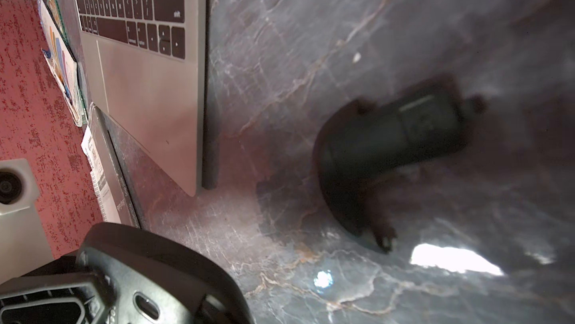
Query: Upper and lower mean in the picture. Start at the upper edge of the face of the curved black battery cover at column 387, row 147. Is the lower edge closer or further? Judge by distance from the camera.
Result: Further
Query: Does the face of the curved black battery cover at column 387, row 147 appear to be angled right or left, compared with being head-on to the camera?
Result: Left
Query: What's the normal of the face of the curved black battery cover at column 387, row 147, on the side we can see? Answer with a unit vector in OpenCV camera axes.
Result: [-0.52, 0.19, -0.83]
